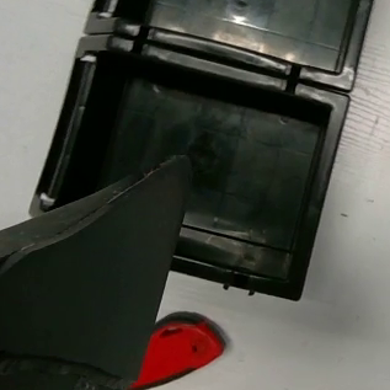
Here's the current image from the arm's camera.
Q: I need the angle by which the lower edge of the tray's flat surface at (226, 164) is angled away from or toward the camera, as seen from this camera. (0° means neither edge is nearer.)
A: 1° away from the camera
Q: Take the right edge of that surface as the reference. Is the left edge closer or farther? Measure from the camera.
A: farther
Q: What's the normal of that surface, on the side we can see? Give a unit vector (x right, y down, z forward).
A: (-0.21, 0.09, -0.97)
